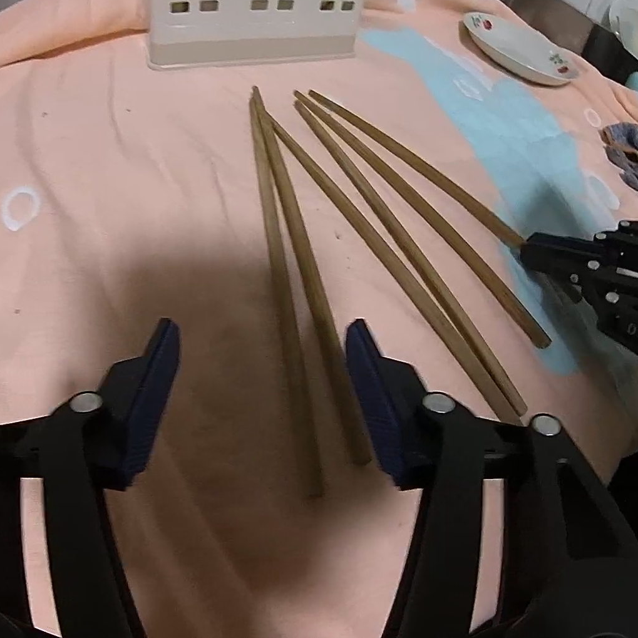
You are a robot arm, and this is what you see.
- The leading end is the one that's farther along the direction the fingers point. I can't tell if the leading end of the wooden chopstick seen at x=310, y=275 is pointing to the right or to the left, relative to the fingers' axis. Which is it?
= to the left
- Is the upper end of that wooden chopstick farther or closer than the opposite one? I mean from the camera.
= farther
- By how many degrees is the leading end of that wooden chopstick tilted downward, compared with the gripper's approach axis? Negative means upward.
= -37
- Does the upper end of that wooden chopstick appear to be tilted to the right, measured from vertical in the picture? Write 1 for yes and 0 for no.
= 0
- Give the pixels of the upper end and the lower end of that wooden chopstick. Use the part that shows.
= x=253, y=86 and x=362, y=464
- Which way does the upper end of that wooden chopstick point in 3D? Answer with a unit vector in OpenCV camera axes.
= (-0.25, -0.90, 0.37)
